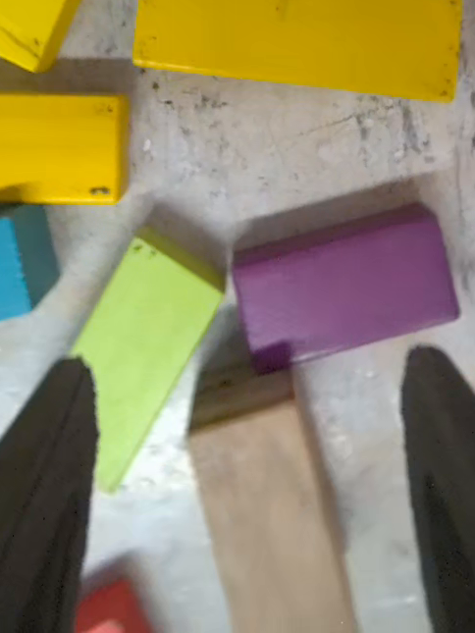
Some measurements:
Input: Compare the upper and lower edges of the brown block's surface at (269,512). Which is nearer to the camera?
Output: upper
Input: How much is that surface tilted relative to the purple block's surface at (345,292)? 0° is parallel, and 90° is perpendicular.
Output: 2 degrees
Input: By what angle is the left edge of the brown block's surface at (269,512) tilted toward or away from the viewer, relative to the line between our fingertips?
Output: 1 degree toward
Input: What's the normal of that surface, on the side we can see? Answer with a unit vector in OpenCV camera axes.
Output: [0.00, 0.35, -0.94]
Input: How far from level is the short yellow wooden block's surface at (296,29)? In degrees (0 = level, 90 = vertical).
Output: 0 degrees
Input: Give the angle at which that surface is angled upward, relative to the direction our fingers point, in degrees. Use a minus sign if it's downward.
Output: 28
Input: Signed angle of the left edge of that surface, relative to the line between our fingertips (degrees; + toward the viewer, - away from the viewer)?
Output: -1
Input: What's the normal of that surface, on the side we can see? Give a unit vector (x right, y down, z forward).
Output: [-0.02, 0.34, -0.94]
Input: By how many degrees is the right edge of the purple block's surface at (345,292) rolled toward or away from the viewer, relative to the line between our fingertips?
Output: 1 degree toward
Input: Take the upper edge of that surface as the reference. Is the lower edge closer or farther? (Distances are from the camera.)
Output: farther
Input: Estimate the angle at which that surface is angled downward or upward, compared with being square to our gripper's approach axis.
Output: 29 degrees up
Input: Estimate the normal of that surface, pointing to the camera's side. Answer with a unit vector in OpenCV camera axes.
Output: [-0.02, 0.32, -0.95]
